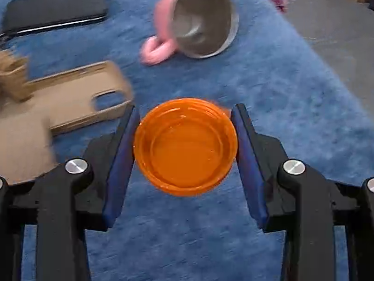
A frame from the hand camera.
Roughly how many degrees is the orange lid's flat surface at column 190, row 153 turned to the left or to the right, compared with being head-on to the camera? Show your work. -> Normal (right, down, forward): x=-0.14, y=-0.01, z=-0.99
Result: 7 degrees left
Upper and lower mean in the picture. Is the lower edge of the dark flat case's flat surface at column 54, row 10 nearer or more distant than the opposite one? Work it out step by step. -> Normal (right, down, forward): x=0.09, y=-0.47, z=-0.88
Result: nearer
